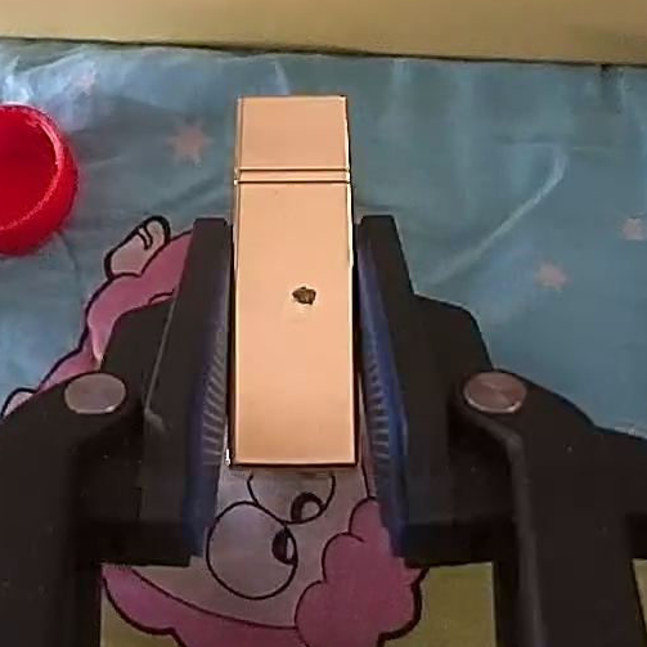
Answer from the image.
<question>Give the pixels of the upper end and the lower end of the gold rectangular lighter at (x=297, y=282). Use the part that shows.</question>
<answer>(x=301, y=96) and (x=292, y=466)</answer>
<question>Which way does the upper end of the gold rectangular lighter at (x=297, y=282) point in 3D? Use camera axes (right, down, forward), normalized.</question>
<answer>x=0.01, y=-0.97, z=0.25</answer>
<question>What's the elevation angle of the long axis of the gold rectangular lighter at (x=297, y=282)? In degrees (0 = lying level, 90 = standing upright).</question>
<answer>3 degrees</answer>
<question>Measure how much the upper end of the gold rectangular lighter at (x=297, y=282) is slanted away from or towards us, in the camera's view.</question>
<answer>18 degrees away</answer>
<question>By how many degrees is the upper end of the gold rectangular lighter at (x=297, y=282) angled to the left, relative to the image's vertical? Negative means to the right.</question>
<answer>-1</answer>
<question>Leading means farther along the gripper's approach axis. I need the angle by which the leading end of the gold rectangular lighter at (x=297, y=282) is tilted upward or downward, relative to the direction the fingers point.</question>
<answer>40 degrees up</answer>
